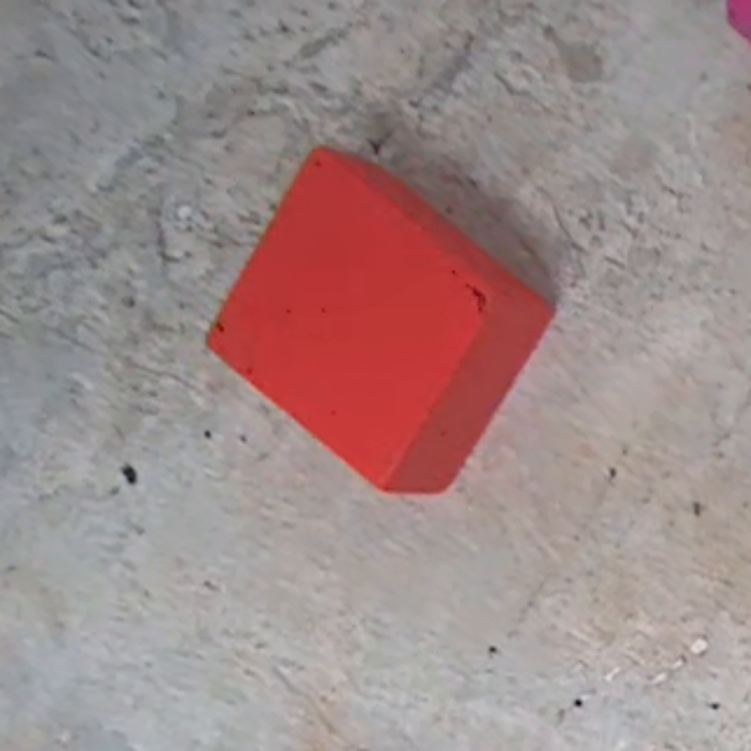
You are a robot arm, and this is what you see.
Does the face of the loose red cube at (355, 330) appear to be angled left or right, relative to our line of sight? Left
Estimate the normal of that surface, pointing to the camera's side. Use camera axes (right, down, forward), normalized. [-0.56, -0.07, -0.83]
